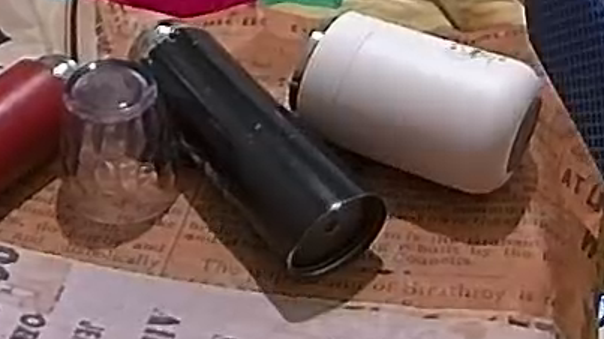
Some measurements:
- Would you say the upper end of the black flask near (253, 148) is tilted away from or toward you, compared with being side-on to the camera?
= Away
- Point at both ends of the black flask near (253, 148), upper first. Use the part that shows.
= (155, 29) and (353, 263)
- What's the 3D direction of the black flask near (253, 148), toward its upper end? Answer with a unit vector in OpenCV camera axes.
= (-0.55, -0.64, 0.54)
